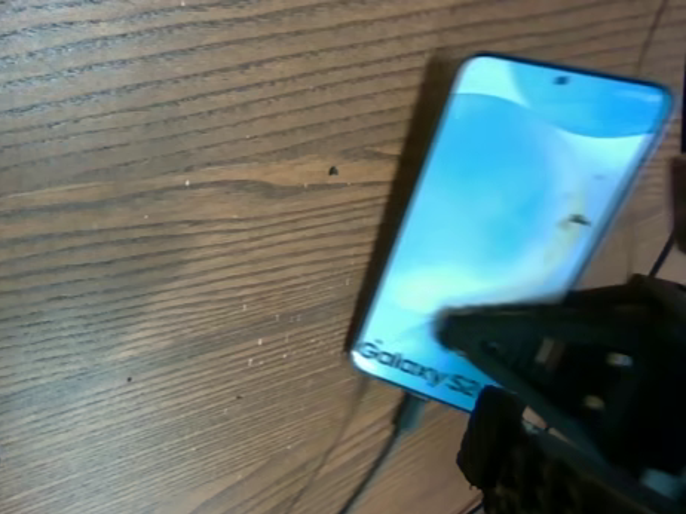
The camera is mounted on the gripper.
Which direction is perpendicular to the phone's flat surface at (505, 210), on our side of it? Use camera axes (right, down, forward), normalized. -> x=-0.03, y=0.33, z=-0.94
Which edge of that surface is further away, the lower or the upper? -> Lower
